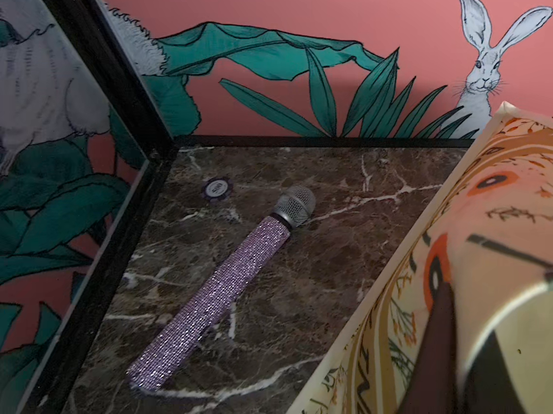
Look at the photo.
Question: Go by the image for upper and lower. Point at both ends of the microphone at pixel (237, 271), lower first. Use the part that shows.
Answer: (134, 388) and (309, 189)

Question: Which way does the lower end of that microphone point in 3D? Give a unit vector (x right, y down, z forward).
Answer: (-0.64, 0.73, -0.24)

